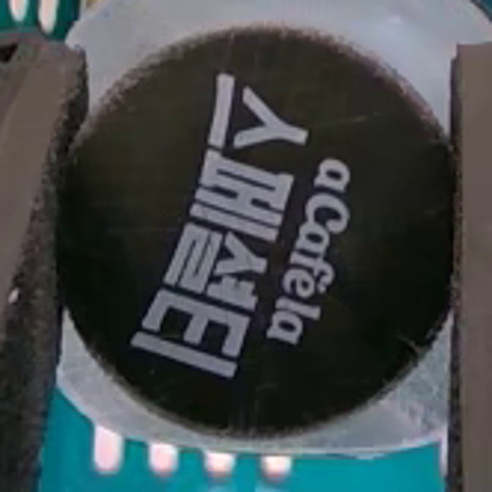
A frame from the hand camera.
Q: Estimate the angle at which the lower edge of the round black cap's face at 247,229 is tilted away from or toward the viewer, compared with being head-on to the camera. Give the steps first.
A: Normal (right, down, forward): (-0.12, 0.05, -0.99)
Result: 2 deg away from the viewer
